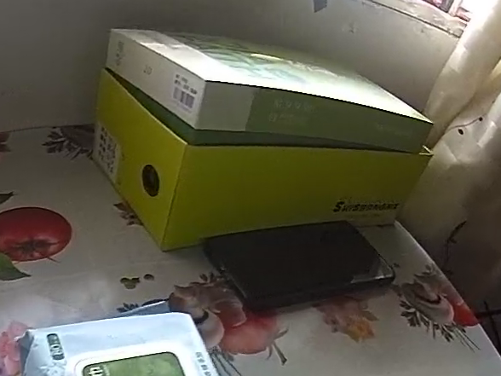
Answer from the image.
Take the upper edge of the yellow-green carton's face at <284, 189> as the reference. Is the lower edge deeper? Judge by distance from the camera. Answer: Yes
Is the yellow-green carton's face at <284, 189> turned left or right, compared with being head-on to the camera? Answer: Right
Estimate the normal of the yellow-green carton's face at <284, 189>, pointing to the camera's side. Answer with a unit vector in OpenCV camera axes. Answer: [0.51, 0.60, -0.62]
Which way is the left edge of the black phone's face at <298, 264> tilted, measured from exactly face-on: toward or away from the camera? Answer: Toward
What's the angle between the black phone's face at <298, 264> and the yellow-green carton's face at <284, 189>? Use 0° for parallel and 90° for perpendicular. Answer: 90°
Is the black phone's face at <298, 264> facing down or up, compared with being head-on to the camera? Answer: Up
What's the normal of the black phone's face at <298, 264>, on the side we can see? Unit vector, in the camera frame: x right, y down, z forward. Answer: [0.29, -0.80, -0.53]
